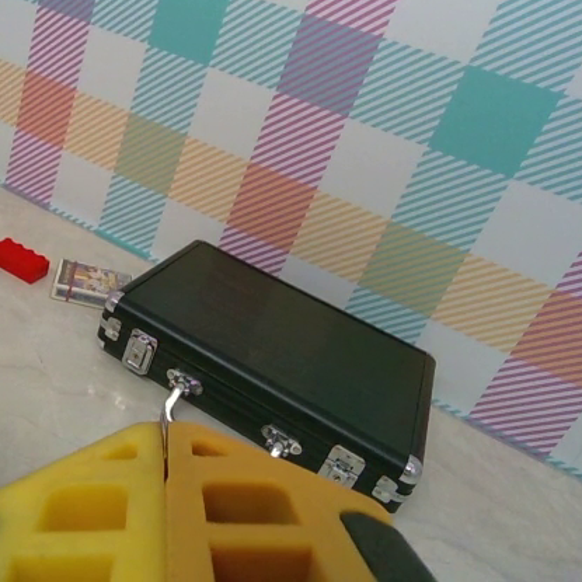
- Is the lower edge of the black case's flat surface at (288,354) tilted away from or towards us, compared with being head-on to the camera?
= Towards.
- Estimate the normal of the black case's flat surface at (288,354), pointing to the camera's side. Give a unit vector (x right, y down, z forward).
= [0.37, -0.82, -0.44]
